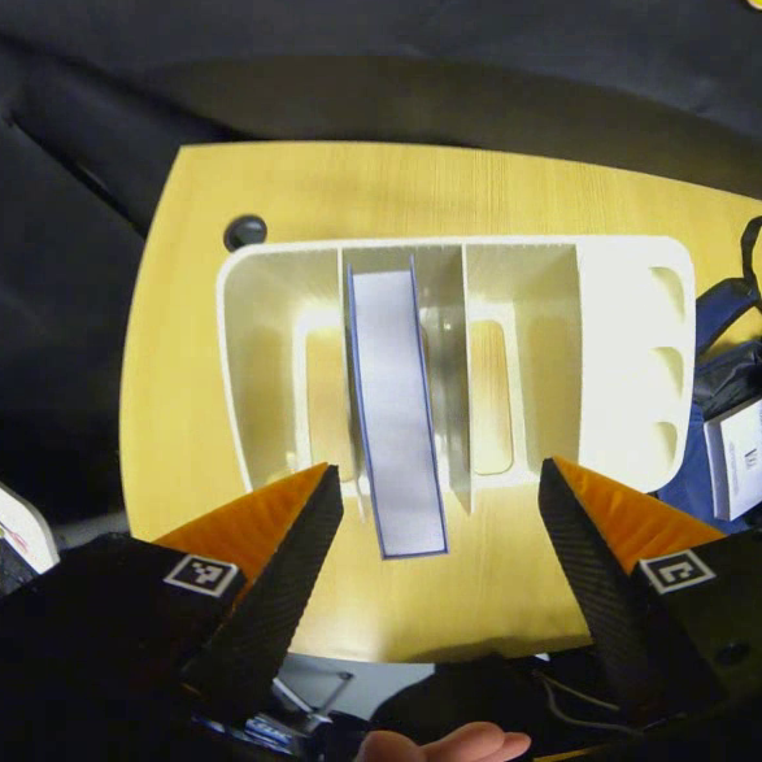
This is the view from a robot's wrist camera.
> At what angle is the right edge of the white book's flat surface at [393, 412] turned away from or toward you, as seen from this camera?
7° toward.
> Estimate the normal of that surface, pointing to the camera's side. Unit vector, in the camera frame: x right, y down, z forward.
[-0.15, -0.01, -0.99]
